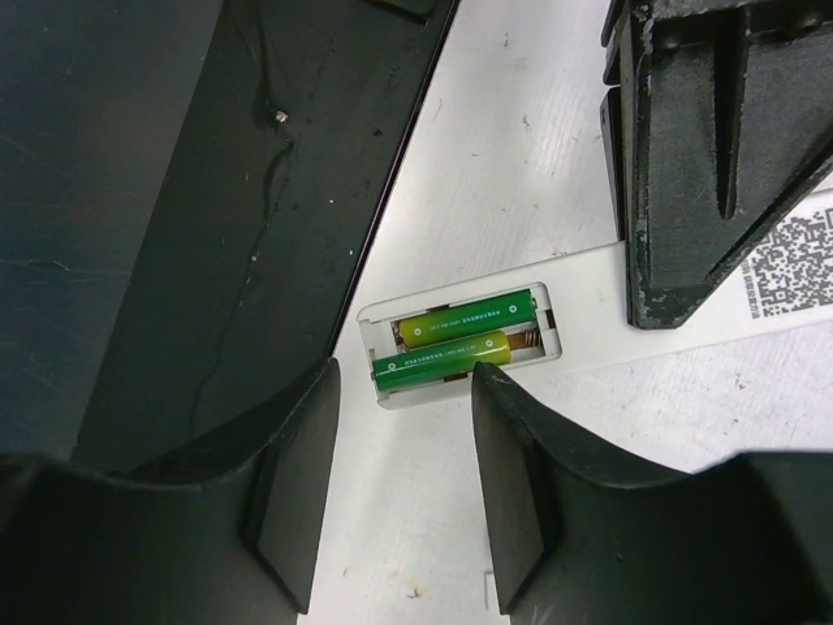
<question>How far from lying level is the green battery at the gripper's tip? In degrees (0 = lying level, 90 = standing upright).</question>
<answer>17°</answer>
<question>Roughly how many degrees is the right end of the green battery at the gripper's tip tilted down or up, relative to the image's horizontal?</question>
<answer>Up by 13°</answer>
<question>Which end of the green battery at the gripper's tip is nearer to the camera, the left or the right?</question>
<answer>Right</answer>
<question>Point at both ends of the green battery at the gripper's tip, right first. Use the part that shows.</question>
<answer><534, 304> and <399, 336></answer>
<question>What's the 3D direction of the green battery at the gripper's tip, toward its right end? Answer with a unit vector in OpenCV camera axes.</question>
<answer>[0.94, -0.23, -0.27]</answer>
